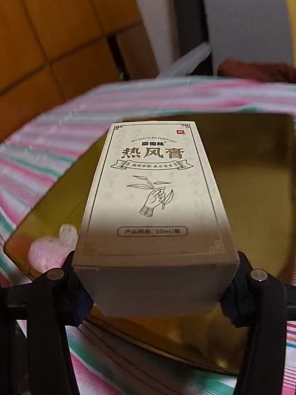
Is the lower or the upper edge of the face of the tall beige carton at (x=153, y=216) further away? the upper edge
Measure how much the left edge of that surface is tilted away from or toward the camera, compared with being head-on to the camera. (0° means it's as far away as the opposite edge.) away from the camera by 4°
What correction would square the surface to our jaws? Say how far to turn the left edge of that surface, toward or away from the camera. turn it toward the camera by 3°
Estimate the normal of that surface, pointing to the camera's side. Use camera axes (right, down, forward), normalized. (-0.07, -0.73, -0.68)
